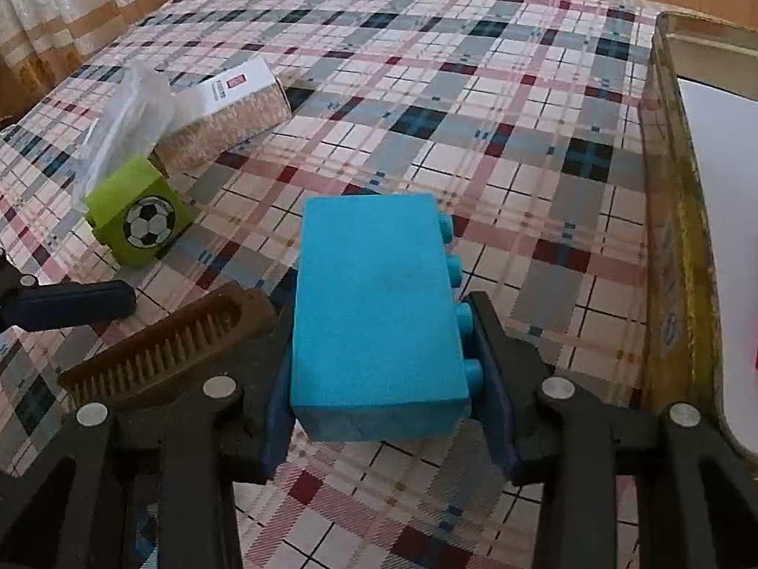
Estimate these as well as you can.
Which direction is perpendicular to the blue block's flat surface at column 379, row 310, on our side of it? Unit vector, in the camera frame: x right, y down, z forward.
x=-0.03, y=-0.55, z=-0.83
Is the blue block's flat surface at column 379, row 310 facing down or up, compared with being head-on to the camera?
up
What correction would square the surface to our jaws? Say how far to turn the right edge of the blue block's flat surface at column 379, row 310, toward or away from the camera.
turn it away from the camera by 1 degree
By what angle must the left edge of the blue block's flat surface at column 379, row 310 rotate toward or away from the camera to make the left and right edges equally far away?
turn it toward the camera by 2 degrees
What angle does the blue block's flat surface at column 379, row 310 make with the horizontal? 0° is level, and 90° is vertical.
9 degrees
